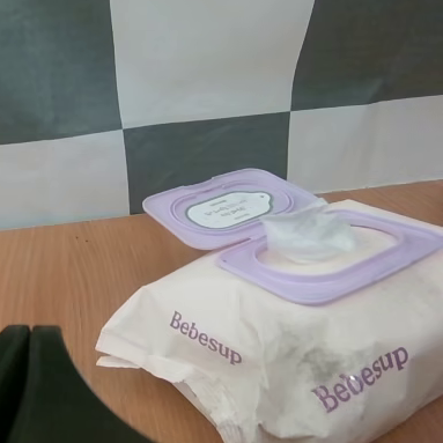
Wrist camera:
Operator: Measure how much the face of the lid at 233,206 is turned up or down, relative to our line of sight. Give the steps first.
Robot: Normal (right, down, forward): [0.00, -0.85, -0.53]
Result: Up by 60°
